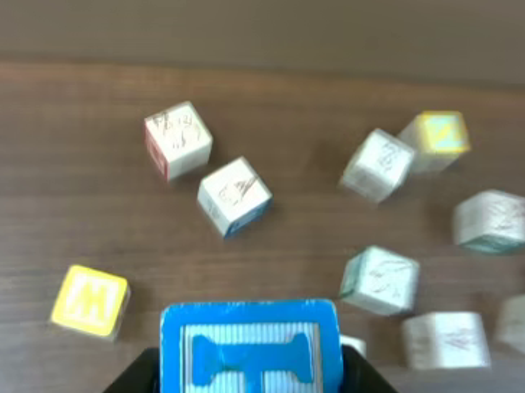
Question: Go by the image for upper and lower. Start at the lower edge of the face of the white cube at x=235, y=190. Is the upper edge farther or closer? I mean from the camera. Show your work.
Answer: Normal (right, down, forward): [0.18, -0.36, -0.92]
Result: farther

